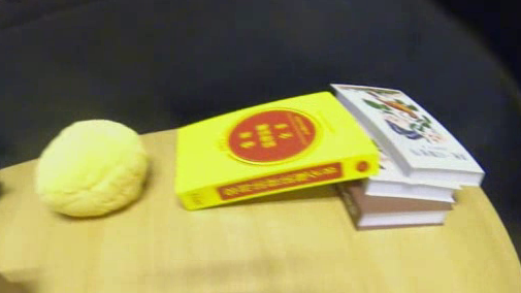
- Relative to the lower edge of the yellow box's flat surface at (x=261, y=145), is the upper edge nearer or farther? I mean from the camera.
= farther
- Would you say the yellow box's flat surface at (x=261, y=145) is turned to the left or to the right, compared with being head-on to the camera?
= left
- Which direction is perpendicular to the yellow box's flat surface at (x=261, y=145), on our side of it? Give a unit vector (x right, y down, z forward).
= [-0.28, -0.77, -0.58]
